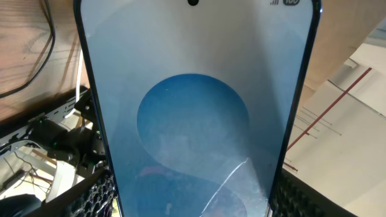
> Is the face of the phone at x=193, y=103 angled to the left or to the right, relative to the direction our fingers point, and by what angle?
2 deg left
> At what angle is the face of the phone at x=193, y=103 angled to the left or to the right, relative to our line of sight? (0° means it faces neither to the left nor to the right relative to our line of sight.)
3 deg left
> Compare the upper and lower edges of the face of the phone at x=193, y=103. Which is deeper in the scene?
lower
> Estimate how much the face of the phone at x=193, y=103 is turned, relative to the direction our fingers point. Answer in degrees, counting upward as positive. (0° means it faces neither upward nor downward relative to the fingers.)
4
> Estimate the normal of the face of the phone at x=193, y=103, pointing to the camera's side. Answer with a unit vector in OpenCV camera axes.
(-0.05, 0.37, -0.93)
